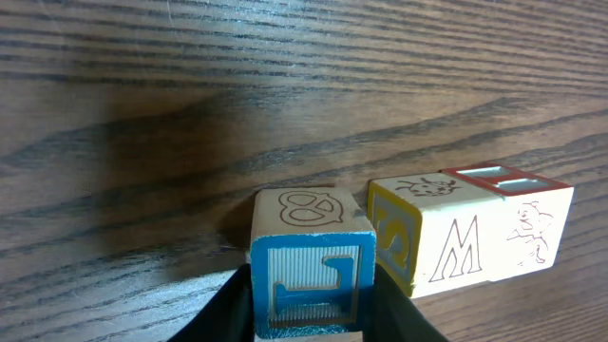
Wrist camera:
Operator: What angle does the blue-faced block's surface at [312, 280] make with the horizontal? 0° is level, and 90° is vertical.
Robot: 13 deg
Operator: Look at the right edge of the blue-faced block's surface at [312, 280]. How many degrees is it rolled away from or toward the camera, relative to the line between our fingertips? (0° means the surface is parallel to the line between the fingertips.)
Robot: 6 deg away from the camera
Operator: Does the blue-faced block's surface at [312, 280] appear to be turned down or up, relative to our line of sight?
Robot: down
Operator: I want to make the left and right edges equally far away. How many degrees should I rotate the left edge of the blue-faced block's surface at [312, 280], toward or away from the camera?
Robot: turn it 8 deg away from the camera
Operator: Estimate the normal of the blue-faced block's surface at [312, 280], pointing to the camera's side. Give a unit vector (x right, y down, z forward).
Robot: [0.09, 0.21, -0.97]
